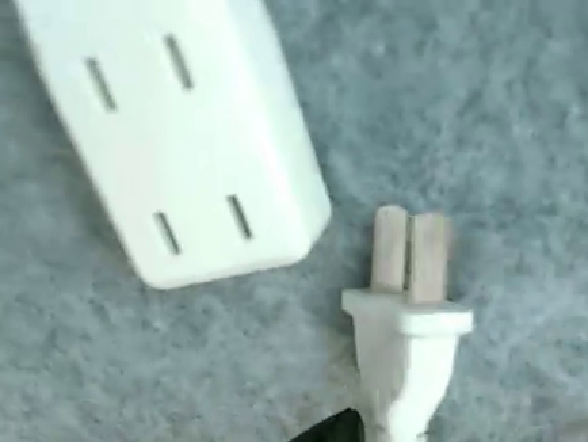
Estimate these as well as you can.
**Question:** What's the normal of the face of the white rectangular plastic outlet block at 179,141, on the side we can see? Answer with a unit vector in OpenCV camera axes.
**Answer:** [-0.21, 0.33, -0.92]

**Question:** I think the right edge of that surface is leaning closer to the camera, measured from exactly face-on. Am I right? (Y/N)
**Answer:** Y

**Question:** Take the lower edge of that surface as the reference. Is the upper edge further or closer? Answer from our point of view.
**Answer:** closer

